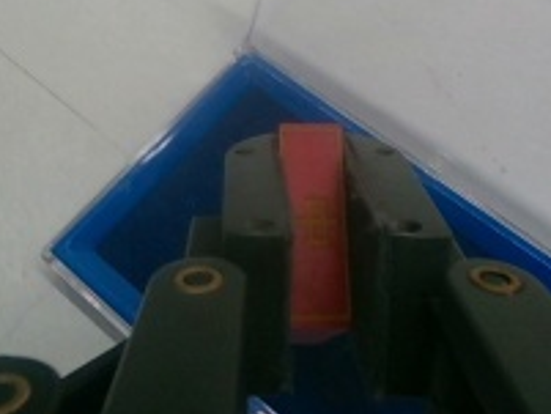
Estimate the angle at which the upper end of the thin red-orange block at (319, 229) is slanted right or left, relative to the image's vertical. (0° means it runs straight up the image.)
4 degrees left
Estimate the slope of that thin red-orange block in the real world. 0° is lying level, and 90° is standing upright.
3 degrees
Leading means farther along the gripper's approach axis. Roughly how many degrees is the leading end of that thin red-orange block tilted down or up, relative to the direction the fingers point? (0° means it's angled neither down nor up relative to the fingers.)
44 degrees up
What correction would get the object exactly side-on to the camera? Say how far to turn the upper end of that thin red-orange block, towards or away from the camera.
turn it 21 degrees towards the camera
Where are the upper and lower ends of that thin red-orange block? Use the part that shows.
(311, 123) and (328, 341)
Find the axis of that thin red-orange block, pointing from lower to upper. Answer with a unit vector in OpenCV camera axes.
x=-0.04, y=-0.92, z=0.39
